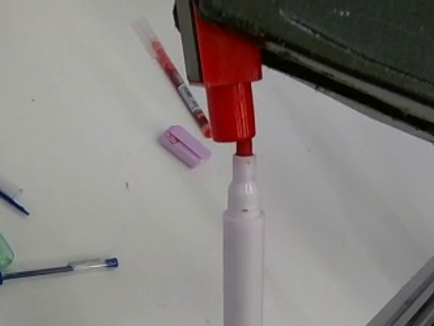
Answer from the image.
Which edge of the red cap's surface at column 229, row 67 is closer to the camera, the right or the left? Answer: left
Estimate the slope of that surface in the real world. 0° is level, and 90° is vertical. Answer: 53 degrees
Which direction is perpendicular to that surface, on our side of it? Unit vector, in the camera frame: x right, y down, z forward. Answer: x=0.25, y=0.24, z=-0.94
